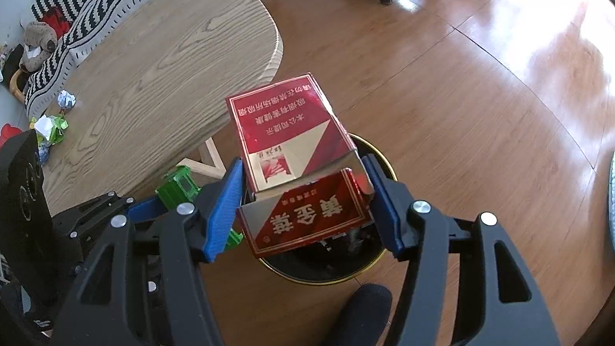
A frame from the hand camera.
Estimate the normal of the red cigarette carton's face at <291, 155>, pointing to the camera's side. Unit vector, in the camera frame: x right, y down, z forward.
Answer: x=-0.08, y=-0.36, z=-0.93
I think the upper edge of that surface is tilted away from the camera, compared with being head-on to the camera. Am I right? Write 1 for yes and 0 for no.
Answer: 1
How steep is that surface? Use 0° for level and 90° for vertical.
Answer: 10 degrees
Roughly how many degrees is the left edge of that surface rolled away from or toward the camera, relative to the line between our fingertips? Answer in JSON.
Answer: {"direction": "away", "degrees": 6}
